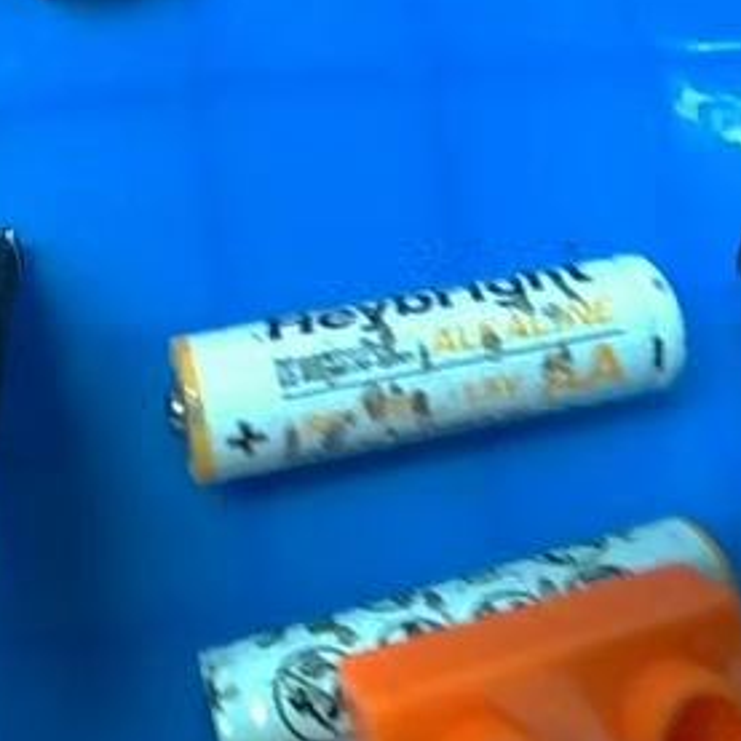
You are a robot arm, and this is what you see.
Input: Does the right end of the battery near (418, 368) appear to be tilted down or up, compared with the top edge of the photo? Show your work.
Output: Ends: right (680, 312); left (171, 420)
Result: up
